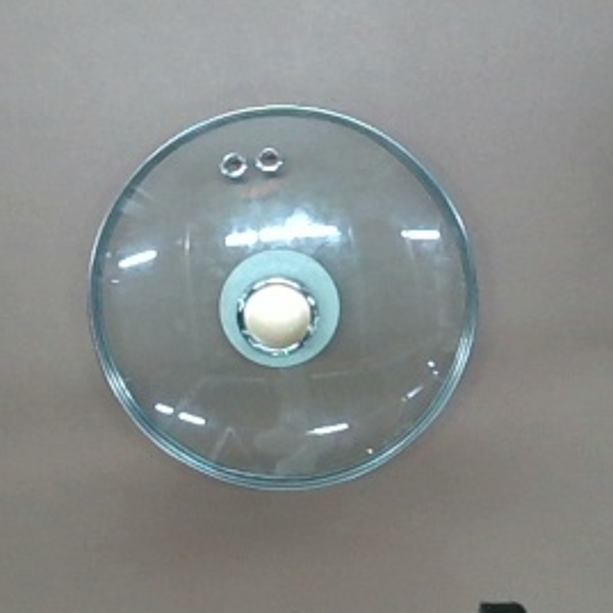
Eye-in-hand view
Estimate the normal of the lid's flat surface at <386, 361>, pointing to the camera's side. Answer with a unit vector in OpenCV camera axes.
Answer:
(0.01, 0.16, -0.99)
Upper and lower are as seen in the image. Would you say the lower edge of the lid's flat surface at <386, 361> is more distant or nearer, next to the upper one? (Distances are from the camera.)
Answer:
More distant
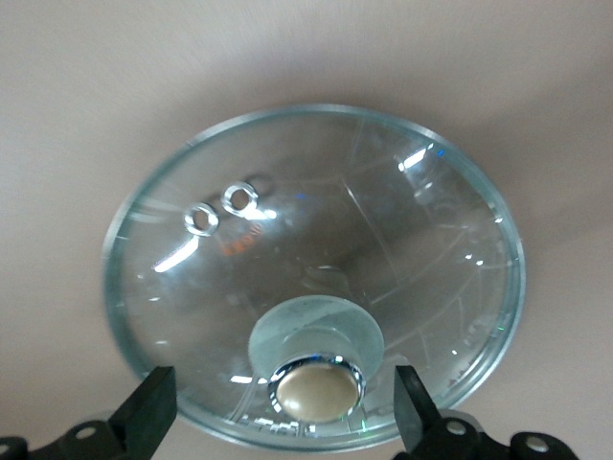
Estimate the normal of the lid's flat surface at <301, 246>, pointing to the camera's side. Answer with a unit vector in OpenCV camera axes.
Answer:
(0.02, 0.42, -0.91)
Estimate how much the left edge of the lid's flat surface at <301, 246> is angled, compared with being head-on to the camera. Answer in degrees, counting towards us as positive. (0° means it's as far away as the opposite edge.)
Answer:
0
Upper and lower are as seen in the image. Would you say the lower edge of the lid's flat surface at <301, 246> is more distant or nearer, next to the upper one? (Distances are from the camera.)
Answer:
More distant
